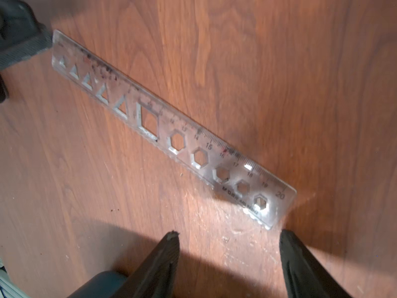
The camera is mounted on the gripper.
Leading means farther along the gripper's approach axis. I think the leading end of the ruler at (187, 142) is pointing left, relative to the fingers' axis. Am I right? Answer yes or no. yes
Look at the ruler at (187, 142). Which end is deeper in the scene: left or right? the left end
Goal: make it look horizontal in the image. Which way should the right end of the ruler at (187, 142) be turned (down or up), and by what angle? turn it up by 36 deg
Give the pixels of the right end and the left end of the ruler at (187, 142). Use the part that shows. (286, 213) and (46, 40)
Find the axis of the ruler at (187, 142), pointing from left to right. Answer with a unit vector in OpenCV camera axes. [0.78, 0.53, -0.33]
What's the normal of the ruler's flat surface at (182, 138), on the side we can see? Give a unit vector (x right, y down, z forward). [-0.52, 0.25, -0.82]
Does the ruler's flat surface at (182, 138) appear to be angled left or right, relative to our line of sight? left
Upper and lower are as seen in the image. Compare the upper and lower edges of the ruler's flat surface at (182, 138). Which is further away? the lower edge
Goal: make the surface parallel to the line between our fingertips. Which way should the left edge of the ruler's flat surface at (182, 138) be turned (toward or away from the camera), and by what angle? turn it toward the camera by 20 deg
